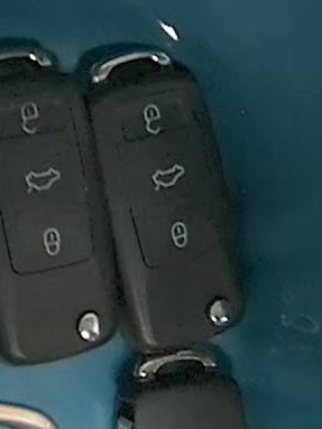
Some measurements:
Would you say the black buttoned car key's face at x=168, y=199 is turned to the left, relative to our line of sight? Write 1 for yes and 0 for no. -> 0
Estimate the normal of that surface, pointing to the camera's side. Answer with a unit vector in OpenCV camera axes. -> (0.45, -0.04, -0.89)
